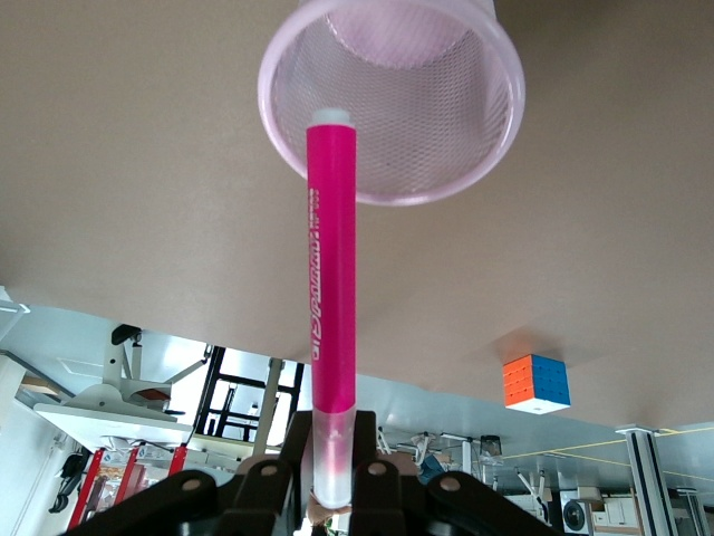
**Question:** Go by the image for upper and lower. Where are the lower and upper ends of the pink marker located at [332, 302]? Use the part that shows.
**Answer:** [334, 507] and [330, 108]

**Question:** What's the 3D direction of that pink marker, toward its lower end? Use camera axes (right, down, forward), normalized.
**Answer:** [0.00, 0.97, 0.23]

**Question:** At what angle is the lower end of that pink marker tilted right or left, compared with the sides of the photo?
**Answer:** right by 1 degree

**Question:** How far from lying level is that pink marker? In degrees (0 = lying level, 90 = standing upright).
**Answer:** 45 degrees

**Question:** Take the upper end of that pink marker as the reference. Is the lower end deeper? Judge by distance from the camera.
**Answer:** yes

